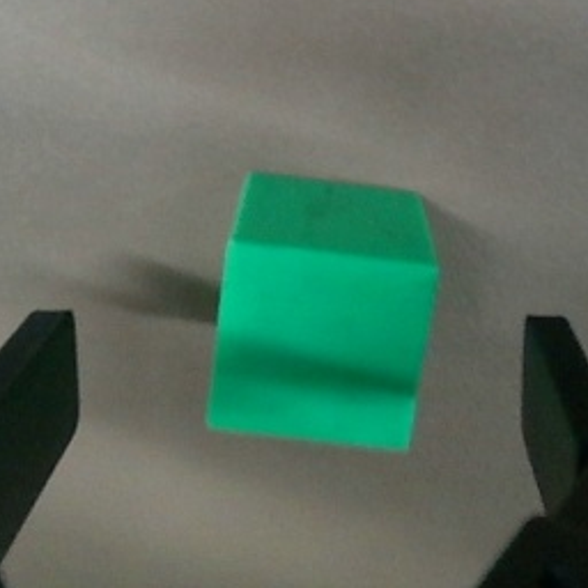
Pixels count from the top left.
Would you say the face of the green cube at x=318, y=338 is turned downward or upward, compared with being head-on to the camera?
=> downward
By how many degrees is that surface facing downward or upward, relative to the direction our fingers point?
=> downward by 3 degrees
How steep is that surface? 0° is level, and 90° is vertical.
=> 3 degrees
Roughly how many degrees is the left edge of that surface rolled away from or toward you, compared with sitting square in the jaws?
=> toward me by 1 degree
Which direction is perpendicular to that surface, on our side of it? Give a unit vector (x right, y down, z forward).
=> x=-0.05, y=0.40, z=-0.92
